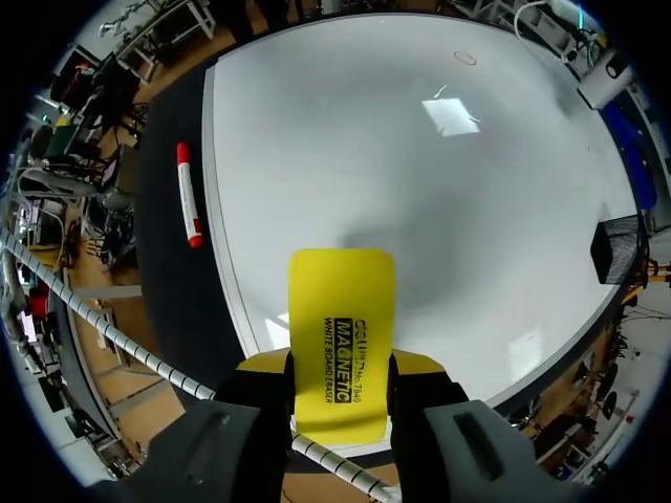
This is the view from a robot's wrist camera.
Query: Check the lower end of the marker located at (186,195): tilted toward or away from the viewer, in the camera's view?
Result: toward
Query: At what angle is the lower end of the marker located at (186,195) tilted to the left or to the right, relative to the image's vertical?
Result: right by 8 degrees
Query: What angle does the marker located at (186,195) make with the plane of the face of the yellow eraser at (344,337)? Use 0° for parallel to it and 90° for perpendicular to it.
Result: 2 degrees
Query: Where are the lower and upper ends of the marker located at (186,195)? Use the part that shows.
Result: (197,247) and (181,142)
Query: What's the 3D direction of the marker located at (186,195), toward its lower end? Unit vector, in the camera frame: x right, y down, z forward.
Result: [0.40, 0.91, -0.12]
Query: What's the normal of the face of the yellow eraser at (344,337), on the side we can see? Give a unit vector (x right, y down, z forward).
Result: [-0.01, -0.16, -0.99]
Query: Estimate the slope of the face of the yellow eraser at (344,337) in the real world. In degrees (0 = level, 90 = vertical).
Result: 8 degrees
